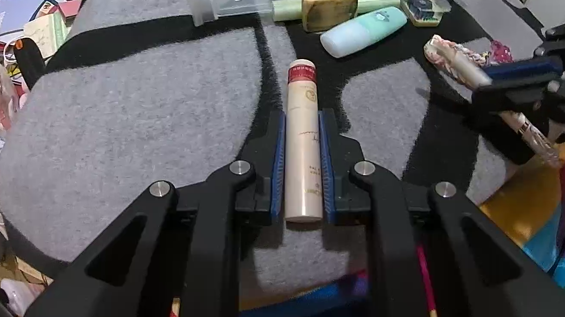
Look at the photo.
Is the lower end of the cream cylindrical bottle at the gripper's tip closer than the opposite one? yes
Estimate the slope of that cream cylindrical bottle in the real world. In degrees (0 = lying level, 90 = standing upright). 4°
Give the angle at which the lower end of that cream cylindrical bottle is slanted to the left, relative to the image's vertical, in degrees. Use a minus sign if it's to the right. -2
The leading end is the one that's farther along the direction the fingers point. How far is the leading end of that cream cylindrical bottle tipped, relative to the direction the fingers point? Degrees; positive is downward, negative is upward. -24
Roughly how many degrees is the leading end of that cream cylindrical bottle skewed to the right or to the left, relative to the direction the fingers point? left by 1°
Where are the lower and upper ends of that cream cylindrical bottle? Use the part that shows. (305, 228) and (300, 59)
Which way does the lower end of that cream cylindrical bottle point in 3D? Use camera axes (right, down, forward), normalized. [-0.02, 0.89, -0.45]
